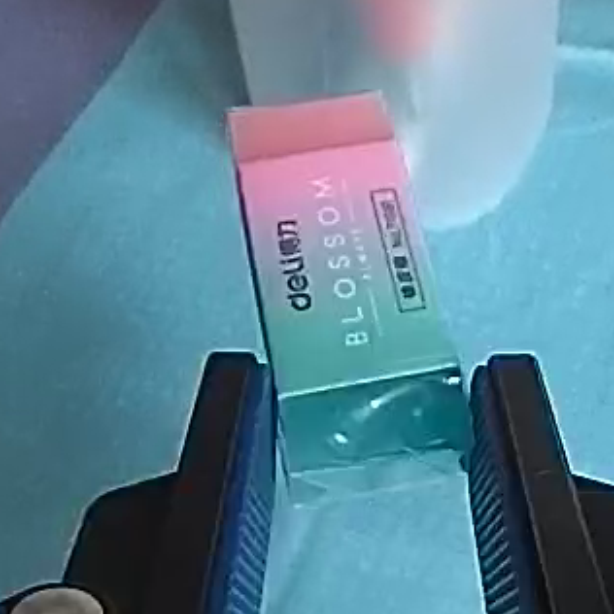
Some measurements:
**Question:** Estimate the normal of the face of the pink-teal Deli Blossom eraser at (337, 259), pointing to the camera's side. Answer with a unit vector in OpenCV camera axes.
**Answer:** [-0.10, -0.53, -0.84]

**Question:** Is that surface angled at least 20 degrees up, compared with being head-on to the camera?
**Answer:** Yes.

